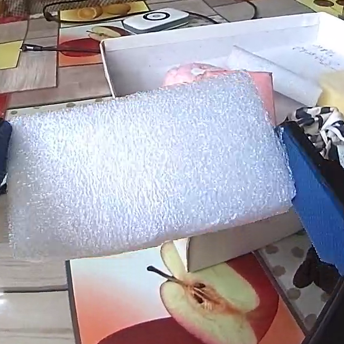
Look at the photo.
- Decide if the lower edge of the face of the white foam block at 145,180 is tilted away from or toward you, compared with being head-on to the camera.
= Toward
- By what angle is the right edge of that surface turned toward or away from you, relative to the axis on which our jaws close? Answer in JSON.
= {"direction": "toward", "degrees": 5}
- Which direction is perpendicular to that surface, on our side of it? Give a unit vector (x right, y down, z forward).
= (0.00, -0.23, -0.97)
